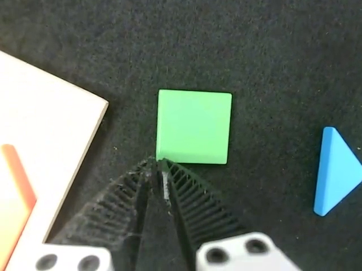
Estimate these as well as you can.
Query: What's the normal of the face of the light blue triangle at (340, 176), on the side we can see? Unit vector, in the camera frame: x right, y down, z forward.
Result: [0.11, 0.09, -0.99]
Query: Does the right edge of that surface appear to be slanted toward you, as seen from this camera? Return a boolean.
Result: False
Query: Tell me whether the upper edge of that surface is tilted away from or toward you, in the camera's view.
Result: Toward
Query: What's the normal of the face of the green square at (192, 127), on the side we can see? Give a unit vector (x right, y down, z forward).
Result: [0.09, 0.12, -0.99]
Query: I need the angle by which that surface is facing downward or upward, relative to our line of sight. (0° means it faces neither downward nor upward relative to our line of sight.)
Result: 5° down
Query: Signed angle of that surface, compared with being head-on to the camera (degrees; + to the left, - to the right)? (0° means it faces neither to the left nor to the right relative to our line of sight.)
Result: -8
